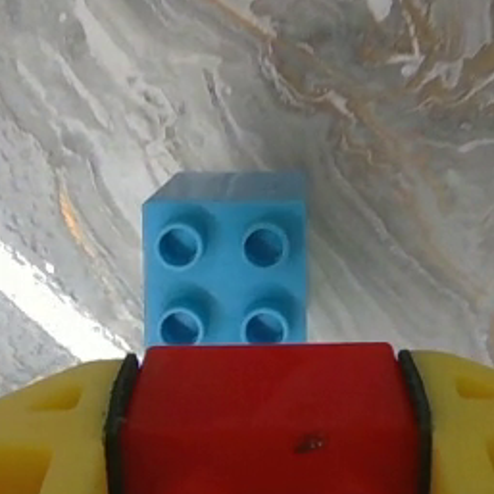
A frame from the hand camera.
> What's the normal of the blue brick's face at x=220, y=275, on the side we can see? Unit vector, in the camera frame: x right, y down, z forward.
(-0.05, 0.23, -0.97)
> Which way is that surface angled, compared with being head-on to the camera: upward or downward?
Down.
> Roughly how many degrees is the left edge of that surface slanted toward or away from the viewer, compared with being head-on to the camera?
Away by 5°.
